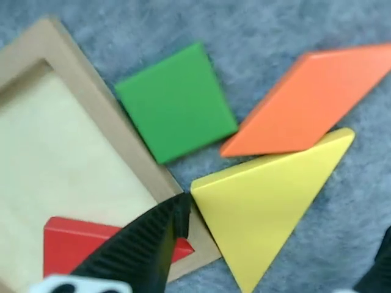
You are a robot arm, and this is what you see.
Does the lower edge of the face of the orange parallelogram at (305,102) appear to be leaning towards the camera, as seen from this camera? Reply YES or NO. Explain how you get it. Normal (right, down, forward): [-0.04, 0.40, -0.92]
Result: NO
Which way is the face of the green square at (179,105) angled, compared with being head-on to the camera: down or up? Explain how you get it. Normal (right, down, forward): [-0.05, 0.40, -0.91]
Result: Down
